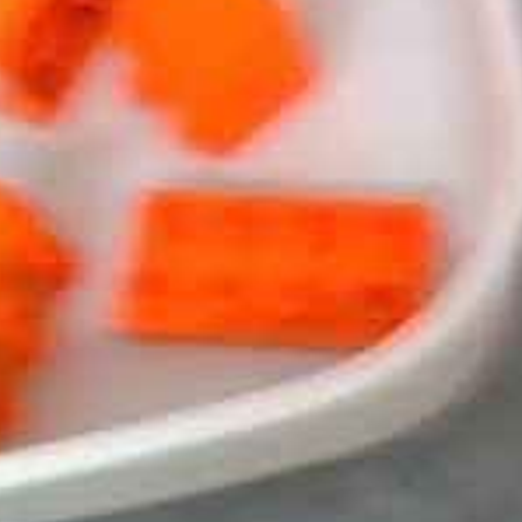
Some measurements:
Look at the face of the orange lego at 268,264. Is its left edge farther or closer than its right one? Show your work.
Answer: Normal (right, down, forward): x=-0.26, y=-0.36, z=-0.90
Result: farther
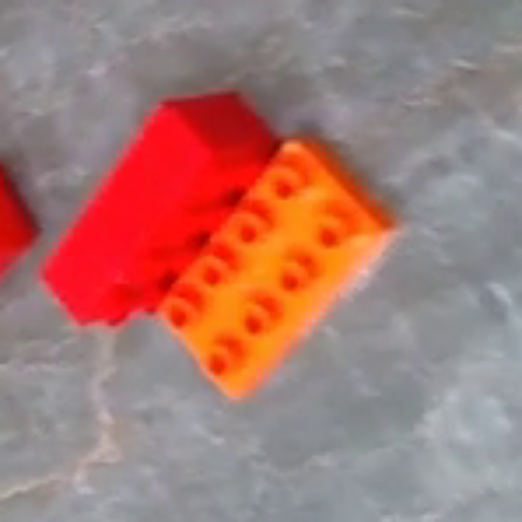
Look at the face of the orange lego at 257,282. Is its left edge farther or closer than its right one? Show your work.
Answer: Normal (right, down, forward): x=-0.53, y=0.19, z=-0.83
Result: farther
